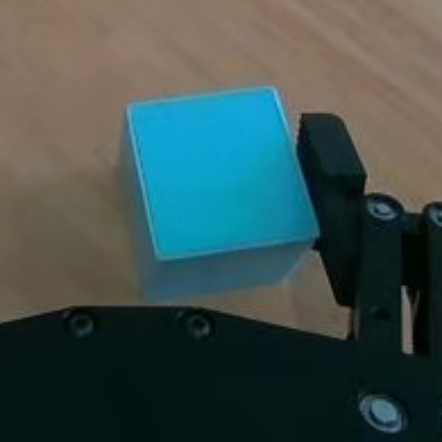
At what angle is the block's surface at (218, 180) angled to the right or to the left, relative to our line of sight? right by 9°
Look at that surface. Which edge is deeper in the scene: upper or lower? upper
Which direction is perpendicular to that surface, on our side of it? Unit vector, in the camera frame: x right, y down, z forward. (0.14, -0.35, -0.93)
